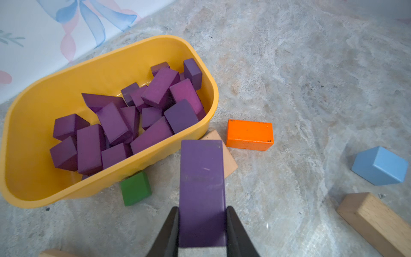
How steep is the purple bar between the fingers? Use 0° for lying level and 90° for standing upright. 7 degrees.
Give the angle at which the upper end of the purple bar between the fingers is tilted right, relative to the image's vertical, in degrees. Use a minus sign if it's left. 0
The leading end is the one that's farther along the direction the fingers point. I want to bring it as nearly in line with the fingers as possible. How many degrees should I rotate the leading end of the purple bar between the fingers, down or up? Turn it 46 degrees down.
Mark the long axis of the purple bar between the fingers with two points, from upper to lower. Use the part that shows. 201,140 and 202,247
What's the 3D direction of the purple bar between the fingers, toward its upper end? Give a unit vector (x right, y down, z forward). [-0.02, -0.95, 0.31]
